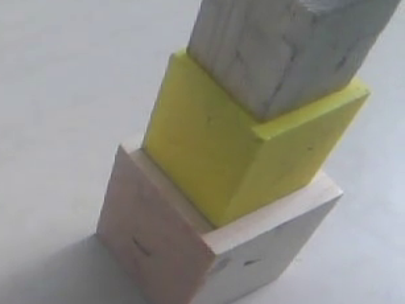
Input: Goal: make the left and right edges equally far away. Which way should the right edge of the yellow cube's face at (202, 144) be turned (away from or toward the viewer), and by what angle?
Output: Turn it away from the viewer by 50 degrees.
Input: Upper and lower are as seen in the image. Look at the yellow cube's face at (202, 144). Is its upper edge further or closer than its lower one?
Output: Closer.
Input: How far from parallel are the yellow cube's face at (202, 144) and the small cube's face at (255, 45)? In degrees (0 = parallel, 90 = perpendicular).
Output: 1 degree.
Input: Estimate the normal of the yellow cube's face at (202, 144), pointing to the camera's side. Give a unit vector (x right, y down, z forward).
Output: x=-0.72, y=0.32, z=-0.61
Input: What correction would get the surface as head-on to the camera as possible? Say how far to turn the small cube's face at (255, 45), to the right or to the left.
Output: Turn it to the right by 43 degrees.
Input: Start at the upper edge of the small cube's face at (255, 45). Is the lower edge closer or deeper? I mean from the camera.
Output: Deeper.
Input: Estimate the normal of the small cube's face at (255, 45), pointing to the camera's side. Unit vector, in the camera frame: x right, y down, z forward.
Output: x=-0.71, y=0.33, z=-0.62
